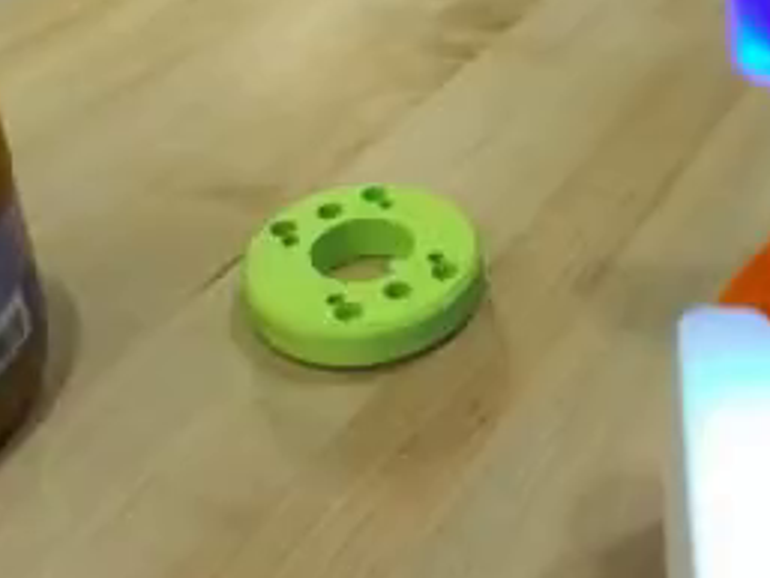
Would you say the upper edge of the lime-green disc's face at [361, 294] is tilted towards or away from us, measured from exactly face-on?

away from us

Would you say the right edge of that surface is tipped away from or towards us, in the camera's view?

towards us

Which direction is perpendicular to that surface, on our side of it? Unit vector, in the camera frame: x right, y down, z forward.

(-0.11, -0.74, -0.66)

